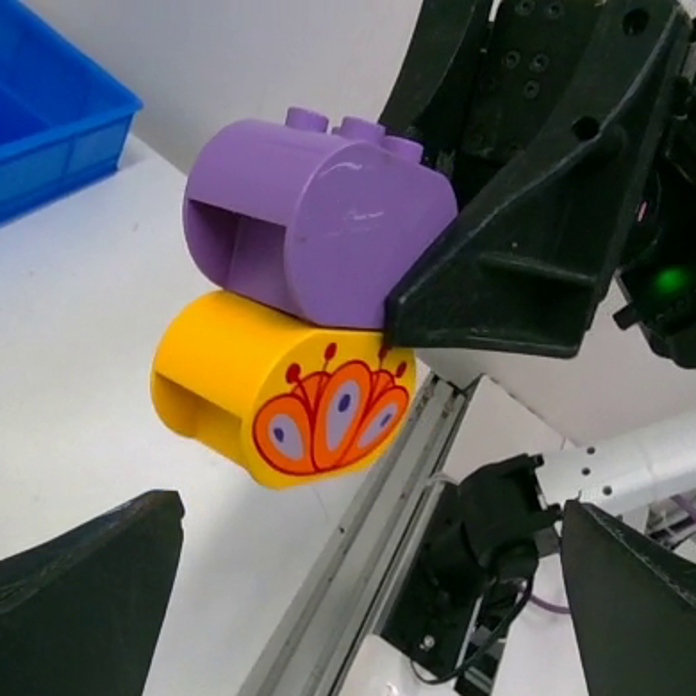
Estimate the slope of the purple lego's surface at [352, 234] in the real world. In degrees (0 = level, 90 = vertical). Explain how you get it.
Normal (right, down, forward): (0.75, 0.31, -0.58)
Up: (0.49, -0.63, -0.61)
Result: 58 deg
